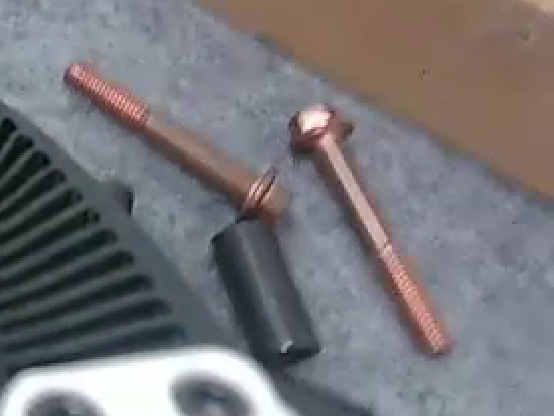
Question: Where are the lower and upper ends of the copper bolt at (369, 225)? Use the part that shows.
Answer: (441, 353) and (303, 110)

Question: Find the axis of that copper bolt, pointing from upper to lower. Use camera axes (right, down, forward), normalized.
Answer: x=0.41, y=0.88, z=-0.22

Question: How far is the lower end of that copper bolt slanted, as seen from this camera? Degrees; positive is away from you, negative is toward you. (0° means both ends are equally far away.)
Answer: -10

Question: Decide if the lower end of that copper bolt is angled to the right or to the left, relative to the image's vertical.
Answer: right

